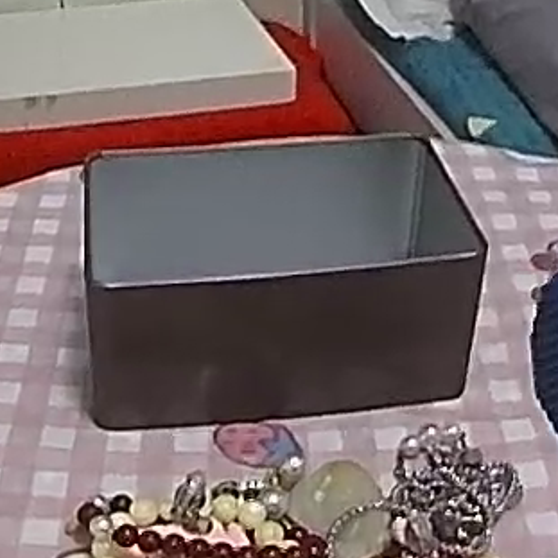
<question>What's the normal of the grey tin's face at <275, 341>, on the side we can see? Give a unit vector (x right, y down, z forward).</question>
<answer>[0.17, 0.57, -0.80]</answer>
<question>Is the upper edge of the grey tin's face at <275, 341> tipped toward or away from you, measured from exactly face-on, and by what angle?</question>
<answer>toward by 39°</answer>
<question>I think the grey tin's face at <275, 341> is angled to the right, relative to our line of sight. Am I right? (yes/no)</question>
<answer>yes</answer>
